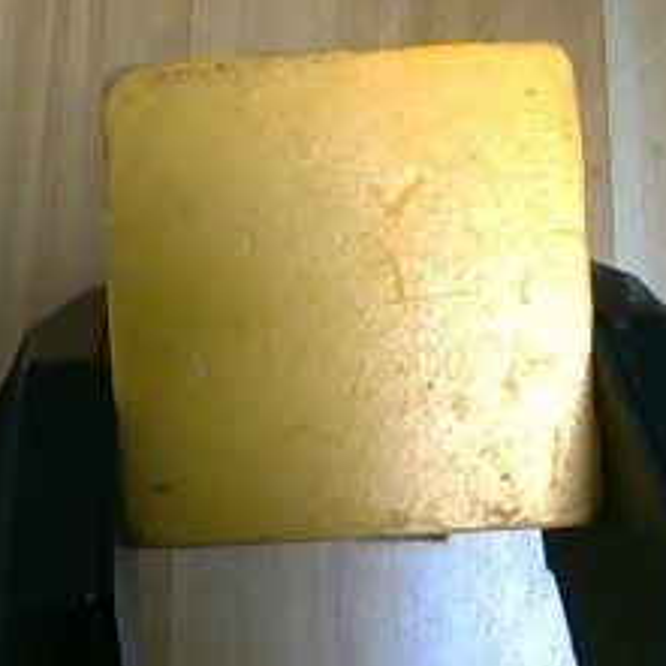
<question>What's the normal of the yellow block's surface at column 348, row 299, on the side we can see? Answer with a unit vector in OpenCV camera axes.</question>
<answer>x=0.08, y=-0.05, z=-1.00</answer>
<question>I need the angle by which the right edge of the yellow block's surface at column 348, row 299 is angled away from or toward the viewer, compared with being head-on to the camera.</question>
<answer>5 degrees away</answer>
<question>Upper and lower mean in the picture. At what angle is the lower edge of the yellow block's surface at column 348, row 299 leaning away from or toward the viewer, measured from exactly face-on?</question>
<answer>4 degrees toward</answer>
